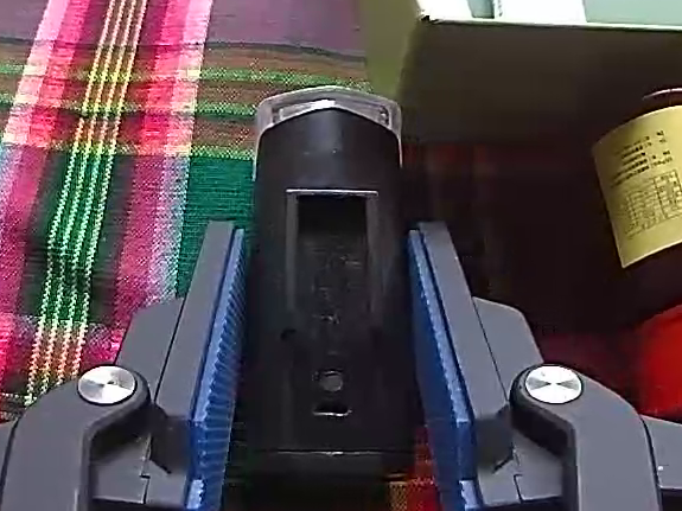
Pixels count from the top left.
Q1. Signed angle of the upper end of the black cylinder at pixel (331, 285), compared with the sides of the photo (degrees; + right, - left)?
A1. 0

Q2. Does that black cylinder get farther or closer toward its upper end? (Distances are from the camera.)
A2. farther

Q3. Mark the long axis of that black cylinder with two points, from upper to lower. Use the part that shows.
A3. (331, 87) and (331, 482)

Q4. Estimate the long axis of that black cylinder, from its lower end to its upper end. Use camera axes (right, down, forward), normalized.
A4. [-0.01, -0.94, 0.35]

